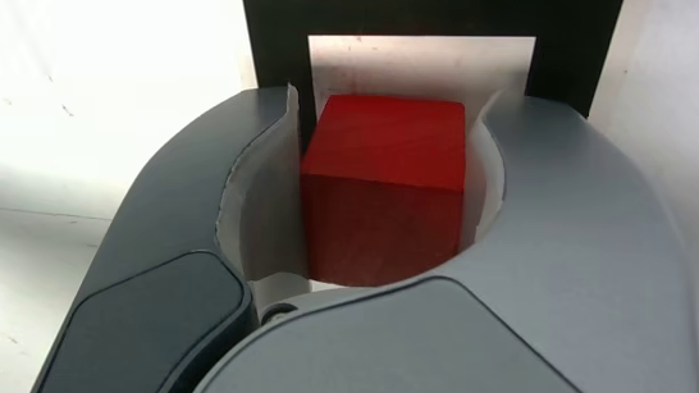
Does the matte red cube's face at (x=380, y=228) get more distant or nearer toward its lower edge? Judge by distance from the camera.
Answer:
More distant.
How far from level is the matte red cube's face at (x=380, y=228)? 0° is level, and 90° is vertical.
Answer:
12°.
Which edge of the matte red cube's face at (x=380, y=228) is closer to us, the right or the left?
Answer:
Right.
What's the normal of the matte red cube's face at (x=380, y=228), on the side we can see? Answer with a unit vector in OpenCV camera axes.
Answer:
[-0.17, 0.55, -0.82]
